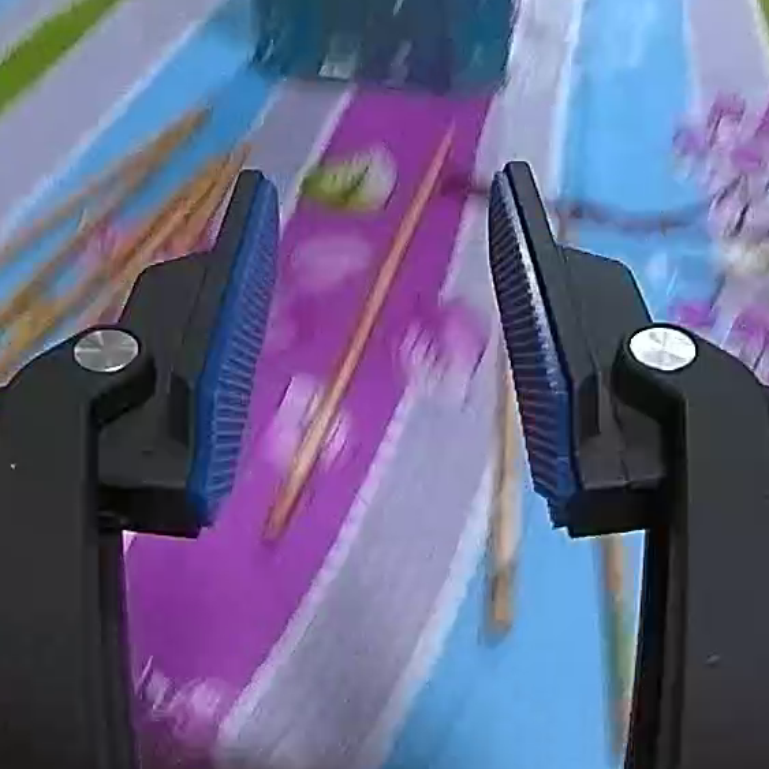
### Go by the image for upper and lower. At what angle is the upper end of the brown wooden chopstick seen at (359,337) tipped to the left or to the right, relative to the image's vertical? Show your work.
Ends: upper (448,130); lower (266,538)
Result: 24 degrees right.

